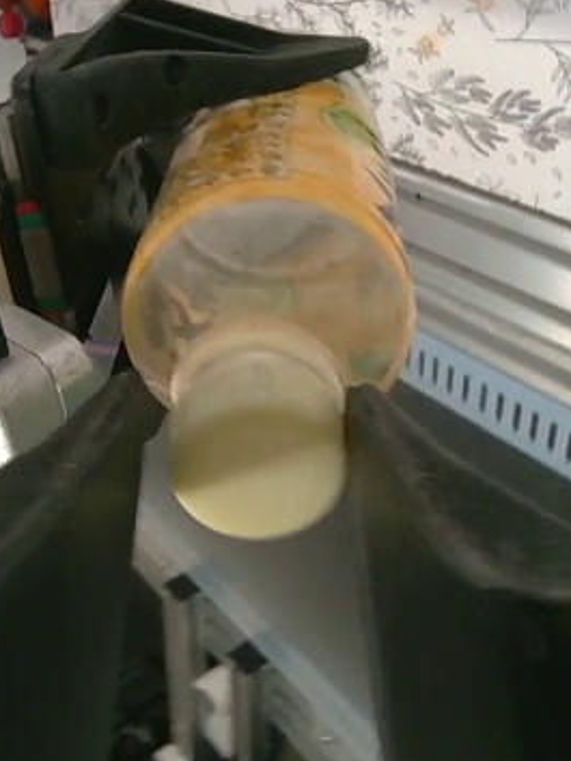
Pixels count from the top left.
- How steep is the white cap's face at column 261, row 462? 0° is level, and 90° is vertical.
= 54 degrees
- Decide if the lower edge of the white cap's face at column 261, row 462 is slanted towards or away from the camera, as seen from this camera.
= away
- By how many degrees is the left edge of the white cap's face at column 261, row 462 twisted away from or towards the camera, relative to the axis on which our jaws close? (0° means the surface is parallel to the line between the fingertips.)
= towards by 2 degrees
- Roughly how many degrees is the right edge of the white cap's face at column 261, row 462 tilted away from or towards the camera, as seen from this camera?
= away by 3 degrees
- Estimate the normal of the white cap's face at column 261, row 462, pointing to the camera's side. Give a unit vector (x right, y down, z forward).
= [0.06, 0.41, -0.91]
